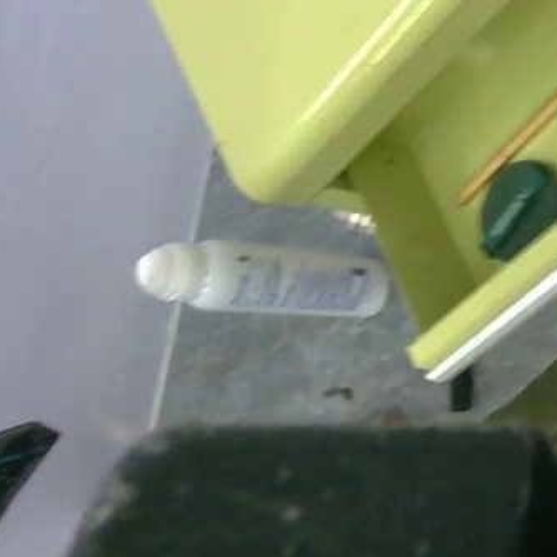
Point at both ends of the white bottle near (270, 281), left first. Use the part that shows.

(135, 267) and (389, 293)

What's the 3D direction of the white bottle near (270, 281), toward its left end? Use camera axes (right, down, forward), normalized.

[-0.86, -0.12, -0.50]

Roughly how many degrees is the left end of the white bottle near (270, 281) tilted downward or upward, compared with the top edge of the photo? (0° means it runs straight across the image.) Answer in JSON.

{"direction": "up", "degrees": 6}

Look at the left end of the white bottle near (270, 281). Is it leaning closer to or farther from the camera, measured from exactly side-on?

closer

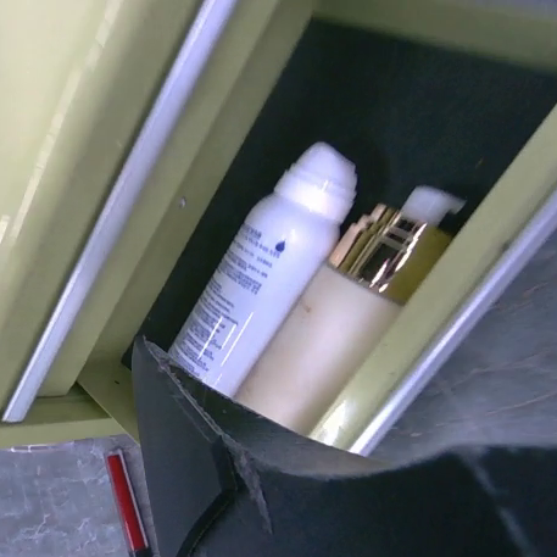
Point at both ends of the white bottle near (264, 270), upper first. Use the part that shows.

(339, 150) and (197, 378)

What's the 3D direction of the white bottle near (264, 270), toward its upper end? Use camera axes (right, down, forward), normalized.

[0.50, -0.86, -0.08]

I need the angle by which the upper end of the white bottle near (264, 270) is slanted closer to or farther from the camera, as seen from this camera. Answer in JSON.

{"direction": "closer", "degrees": 5}

